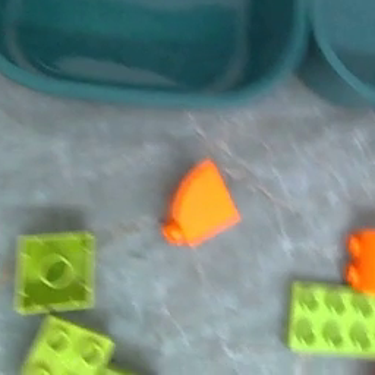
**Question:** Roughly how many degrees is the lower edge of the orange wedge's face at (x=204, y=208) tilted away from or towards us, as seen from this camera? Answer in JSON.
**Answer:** {"direction": "towards", "degrees": 2}

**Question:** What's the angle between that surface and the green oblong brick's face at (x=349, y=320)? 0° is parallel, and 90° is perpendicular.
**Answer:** 1 degree

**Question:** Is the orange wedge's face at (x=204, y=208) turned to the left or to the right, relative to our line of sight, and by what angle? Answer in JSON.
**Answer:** {"direction": "right", "degrees": 13}

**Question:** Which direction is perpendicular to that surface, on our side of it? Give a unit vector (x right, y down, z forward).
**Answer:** [0.19, -0.07, -0.98]

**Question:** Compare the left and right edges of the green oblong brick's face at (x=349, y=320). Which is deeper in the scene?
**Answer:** right

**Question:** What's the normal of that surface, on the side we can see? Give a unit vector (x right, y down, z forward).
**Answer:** [0.18, -0.09, -0.98]

